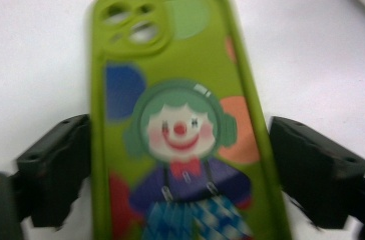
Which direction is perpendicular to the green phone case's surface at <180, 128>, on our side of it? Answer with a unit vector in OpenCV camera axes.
x=0.10, y=-0.30, z=-0.95
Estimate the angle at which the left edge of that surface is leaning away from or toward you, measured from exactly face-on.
toward me by 6 deg
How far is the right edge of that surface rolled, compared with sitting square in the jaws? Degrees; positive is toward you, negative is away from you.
0
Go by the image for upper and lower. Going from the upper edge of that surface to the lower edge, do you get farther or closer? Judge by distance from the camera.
closer
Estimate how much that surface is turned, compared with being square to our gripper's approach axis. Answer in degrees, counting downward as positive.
-35
